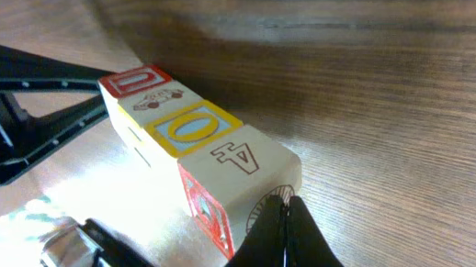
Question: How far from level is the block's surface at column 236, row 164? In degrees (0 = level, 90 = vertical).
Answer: 87°

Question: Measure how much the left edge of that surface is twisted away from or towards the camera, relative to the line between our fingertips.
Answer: away by 2°

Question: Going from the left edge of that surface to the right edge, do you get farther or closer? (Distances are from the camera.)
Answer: closer

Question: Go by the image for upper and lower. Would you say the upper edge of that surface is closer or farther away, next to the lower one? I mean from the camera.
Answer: farther away

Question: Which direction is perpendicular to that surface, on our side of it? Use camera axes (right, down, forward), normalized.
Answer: (-0.12, -0.79, -0.60)

